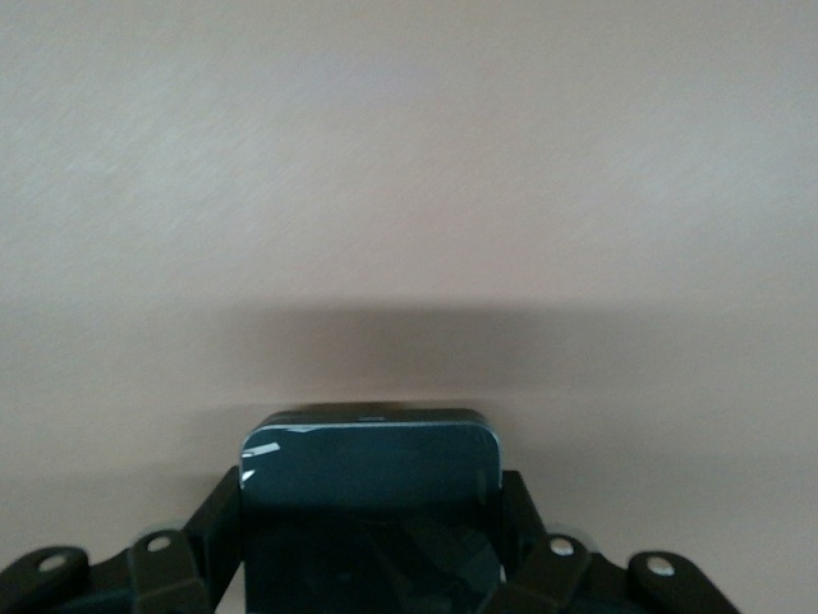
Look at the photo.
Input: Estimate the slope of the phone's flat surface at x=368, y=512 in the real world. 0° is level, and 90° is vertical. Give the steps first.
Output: Normal (right, down, forward): [0.04, 0.06, -1.00]
Up: [0.13, 0.10, -0.99]
Result: 6°.
